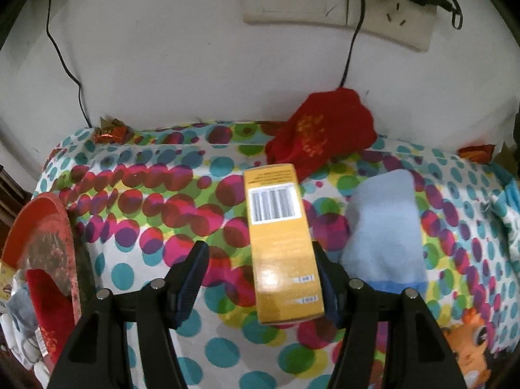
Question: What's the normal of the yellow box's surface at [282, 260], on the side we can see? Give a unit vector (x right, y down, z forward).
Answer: [-0.14, -0.46, -0.88]

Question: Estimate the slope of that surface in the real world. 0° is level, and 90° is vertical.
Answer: 5 degrees

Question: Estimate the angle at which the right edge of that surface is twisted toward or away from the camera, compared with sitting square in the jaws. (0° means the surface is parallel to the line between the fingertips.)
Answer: 10 degrees toward the camera

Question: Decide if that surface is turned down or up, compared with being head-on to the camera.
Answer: up

